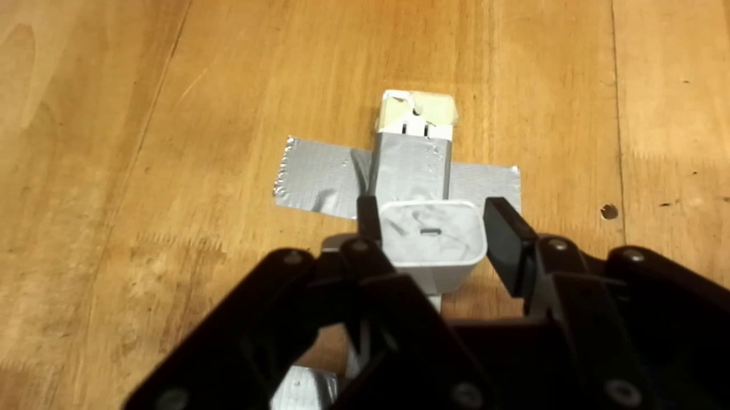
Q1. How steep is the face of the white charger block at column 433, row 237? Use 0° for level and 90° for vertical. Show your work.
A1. Normal (right, down, forward): [-0.07, -0.44, -0.90]
Up: [-0.03, -0.33, -0.94]
Result: 7°

